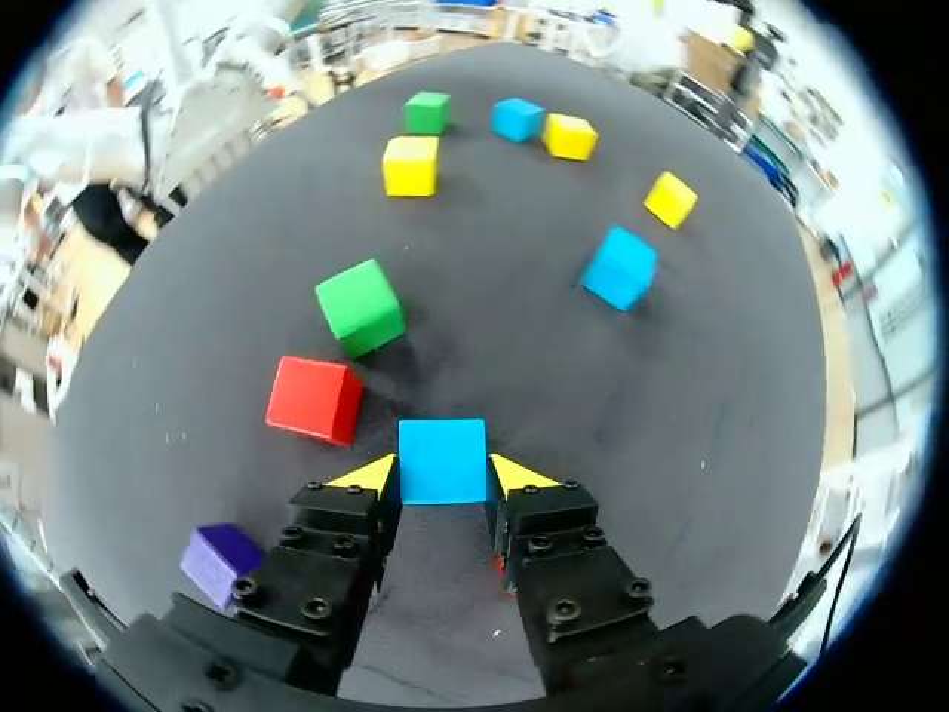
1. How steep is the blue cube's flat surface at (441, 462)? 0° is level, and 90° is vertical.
2°
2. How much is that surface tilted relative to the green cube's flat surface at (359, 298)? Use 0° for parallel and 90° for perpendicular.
3°
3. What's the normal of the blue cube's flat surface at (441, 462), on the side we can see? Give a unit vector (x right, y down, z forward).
[0.11, -0.36, -0.93]
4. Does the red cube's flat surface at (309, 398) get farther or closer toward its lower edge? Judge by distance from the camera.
closer
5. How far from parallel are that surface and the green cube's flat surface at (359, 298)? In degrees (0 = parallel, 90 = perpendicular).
1°
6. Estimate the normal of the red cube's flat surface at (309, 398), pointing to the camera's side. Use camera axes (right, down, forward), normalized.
[0.09, -0.34, -0.94]
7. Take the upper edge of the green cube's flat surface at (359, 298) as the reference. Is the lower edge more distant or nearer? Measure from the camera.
nearer
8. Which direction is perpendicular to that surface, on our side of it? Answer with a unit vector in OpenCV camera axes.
[0.10, -0.32, -0.94]
